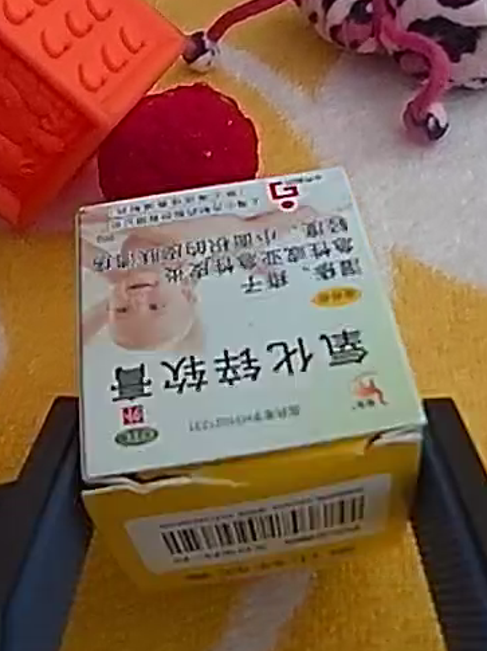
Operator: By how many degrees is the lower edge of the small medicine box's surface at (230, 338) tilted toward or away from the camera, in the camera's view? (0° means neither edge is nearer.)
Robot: 37° toward the camera
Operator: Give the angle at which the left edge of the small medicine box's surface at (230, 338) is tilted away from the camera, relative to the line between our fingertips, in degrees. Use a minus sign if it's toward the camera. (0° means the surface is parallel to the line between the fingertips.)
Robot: 5
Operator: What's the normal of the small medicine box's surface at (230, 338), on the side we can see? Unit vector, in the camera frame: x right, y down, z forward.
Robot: [-0.08, -0.61, -0.79]
